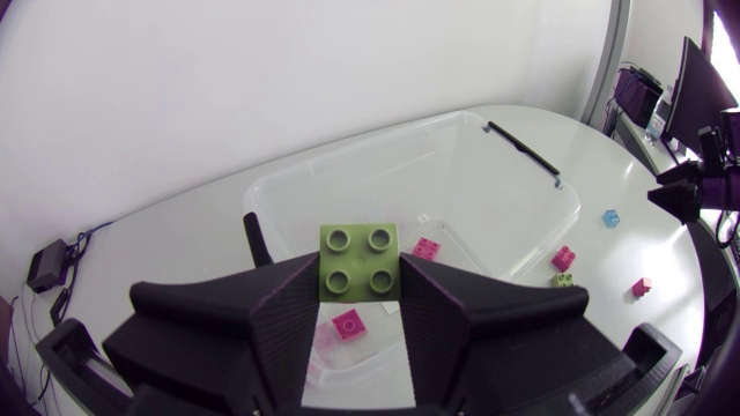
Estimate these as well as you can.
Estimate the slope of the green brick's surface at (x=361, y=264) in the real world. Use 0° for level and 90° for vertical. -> 24 degrees
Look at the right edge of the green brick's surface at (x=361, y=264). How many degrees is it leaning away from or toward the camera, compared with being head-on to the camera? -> 0 degrees
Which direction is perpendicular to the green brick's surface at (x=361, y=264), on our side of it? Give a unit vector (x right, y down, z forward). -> [0.04, -0.30, -0.95]
